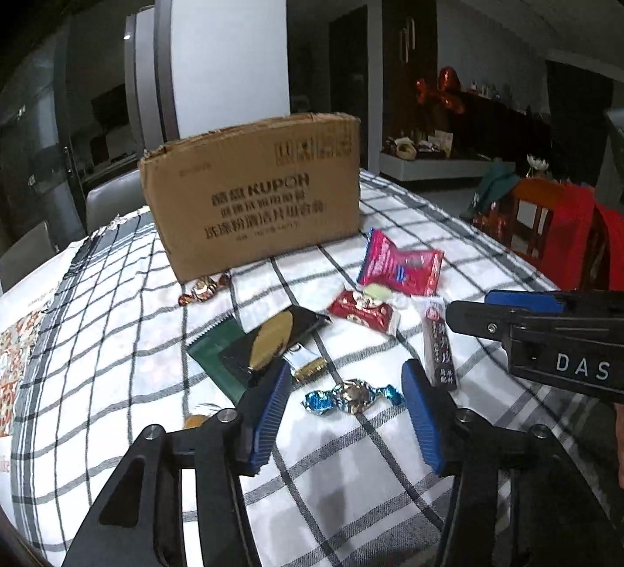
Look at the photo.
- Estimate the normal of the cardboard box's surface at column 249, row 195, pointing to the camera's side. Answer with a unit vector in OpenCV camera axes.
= [0.33, 0.60, -0.73]
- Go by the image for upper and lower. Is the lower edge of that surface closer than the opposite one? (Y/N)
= N
